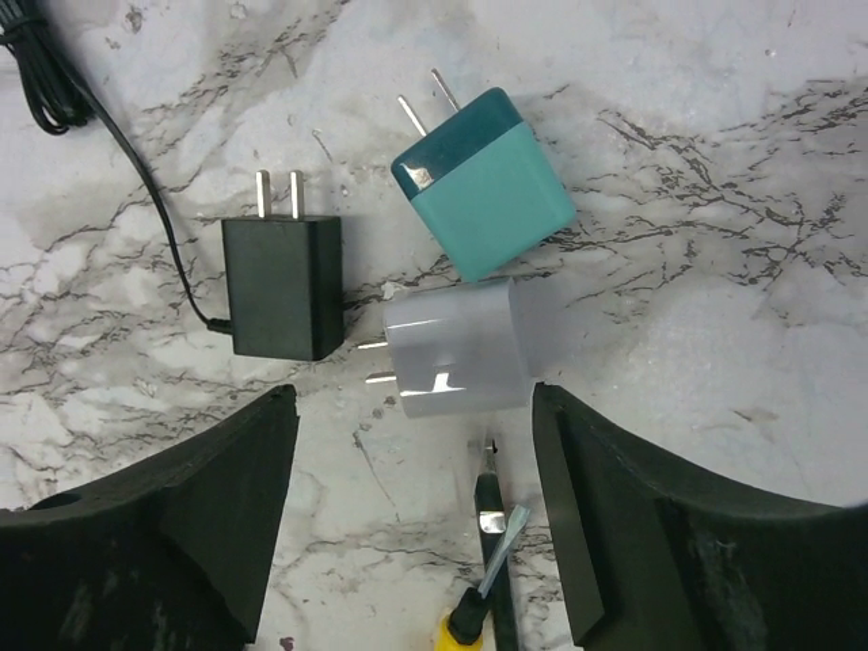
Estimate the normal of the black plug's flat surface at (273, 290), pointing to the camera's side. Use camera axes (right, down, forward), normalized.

[-0.20, 0.26, -0.95]

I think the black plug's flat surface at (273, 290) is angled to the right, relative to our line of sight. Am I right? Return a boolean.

false

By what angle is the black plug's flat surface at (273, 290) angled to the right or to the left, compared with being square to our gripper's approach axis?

13 deg left

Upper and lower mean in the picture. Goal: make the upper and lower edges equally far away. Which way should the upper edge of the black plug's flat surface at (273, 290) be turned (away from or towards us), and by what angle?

turn it 13 deg away from us

